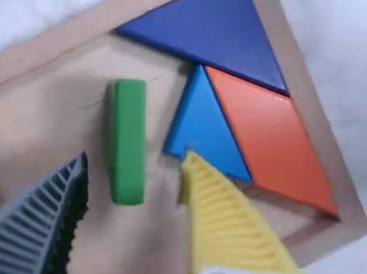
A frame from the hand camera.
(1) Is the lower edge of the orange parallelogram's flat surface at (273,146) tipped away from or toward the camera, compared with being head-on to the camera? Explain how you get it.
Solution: Normal (right, down, forward): x=0.27, y=0.15, z=-0.95
Result: Away.
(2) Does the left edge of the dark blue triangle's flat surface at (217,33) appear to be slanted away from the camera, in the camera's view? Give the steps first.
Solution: Normal (right, down, forward): x=0.25, y=0.13, z=-0.96
Result: No.
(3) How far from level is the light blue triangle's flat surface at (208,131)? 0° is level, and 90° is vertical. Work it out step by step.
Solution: Normal (right, down, forward): x=0.23, y=0.15, z=-0.96
Up: x=0.25, y=0.15, z=-0.96
Result: 1°.
